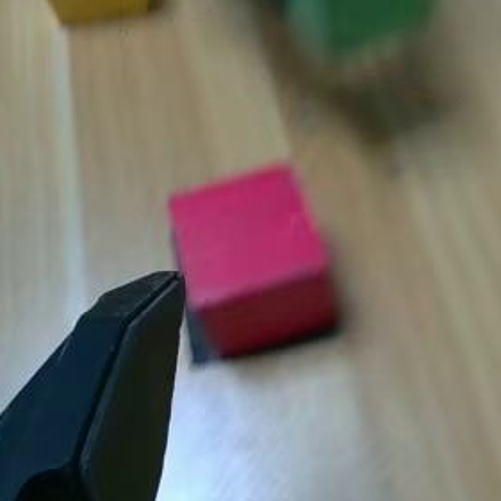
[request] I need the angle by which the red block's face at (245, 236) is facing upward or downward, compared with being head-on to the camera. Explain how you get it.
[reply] Normal (right, down, forward): (-0.10, -0.46, -0.88)
Result: 28° up.
